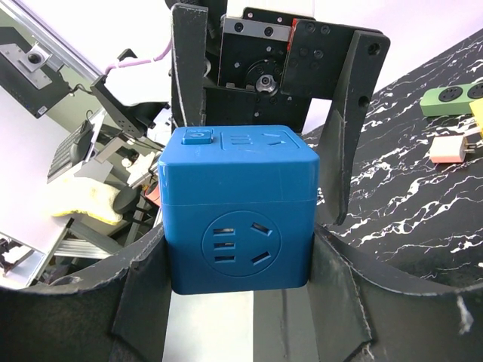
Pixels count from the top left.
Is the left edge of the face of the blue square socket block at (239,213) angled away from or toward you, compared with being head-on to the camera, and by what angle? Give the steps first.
Normal (right, down, forward): x=0.06, y=0.35, z=-0.94
Result: 4 deg toward

